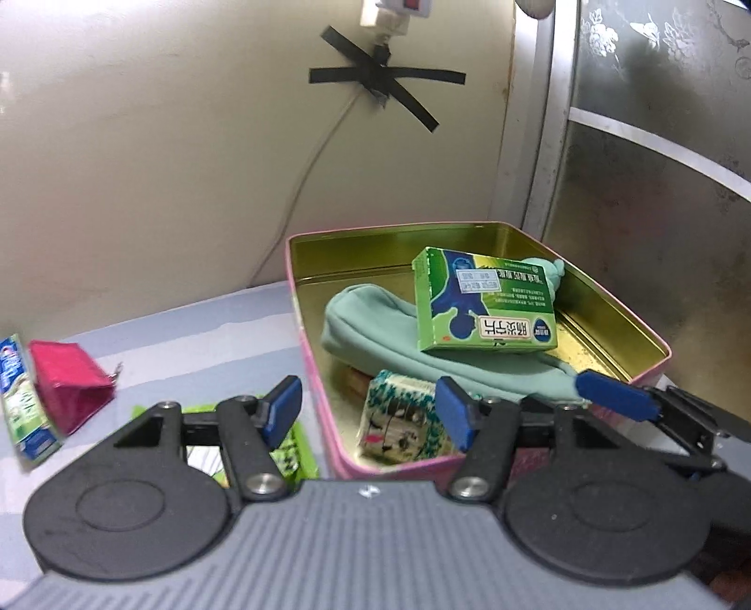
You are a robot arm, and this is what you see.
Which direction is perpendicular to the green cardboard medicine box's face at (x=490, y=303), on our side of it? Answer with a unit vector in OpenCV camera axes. [0.27, -0.34, -0.90]
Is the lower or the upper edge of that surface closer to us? lower
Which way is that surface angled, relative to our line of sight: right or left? right
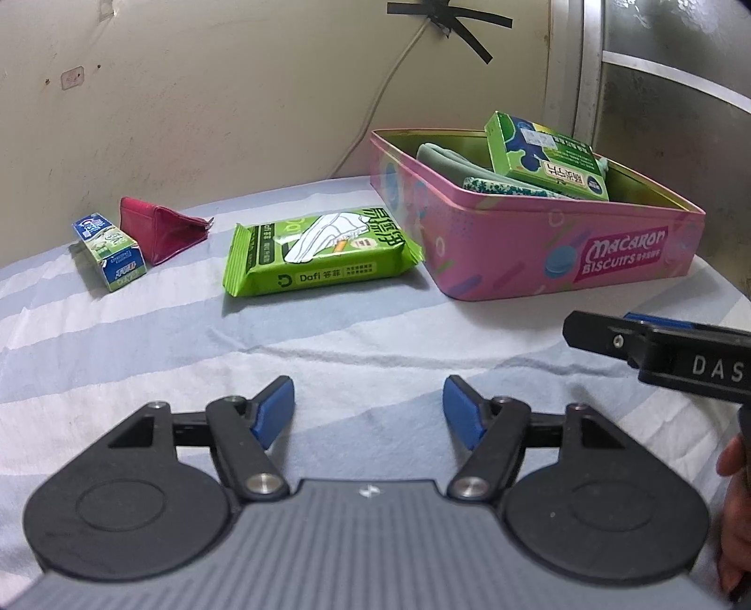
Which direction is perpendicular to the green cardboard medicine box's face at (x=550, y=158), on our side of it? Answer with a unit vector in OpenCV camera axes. [0.16, -0.28, -0.95]
